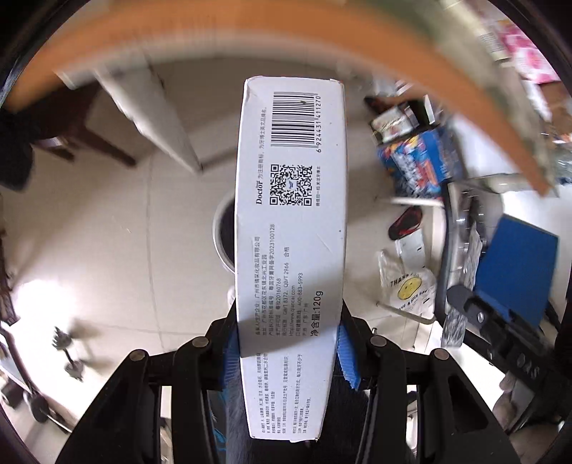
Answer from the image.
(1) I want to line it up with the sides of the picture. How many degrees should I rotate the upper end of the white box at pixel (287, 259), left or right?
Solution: Turn it left by 1°.
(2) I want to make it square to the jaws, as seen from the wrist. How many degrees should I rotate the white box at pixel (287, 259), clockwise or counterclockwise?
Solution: Turn it counterclockwise by 1°.
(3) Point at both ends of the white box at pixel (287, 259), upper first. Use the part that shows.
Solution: (290, 75) and (284, 441)
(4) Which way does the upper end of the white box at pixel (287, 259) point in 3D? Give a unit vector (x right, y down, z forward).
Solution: x=0.02, y=-1.00, z=-0.04
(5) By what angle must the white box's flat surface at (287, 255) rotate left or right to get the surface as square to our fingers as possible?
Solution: 0°.
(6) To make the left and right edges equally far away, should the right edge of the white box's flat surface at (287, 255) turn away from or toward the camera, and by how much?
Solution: 0°.
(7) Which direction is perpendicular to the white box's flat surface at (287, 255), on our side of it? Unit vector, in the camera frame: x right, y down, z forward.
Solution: x=0.00, y=0.04, z=-1.00
